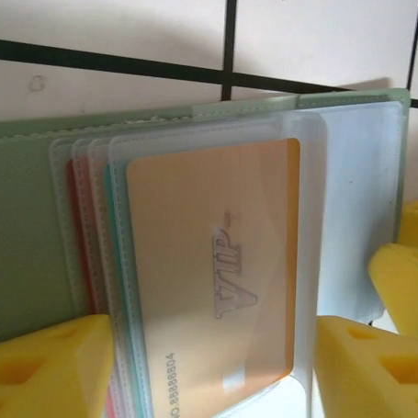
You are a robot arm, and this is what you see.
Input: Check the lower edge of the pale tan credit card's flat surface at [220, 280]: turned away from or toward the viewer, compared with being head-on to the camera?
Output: Away from the viewer
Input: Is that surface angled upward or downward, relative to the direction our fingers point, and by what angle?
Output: 11 degrees upward
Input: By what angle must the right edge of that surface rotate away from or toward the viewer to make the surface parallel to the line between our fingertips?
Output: Turn it 31 degrees toward the viewer
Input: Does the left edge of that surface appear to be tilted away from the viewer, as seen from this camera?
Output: No
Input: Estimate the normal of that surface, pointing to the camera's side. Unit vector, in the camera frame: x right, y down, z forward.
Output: [0.51, 0.24, -0.82]
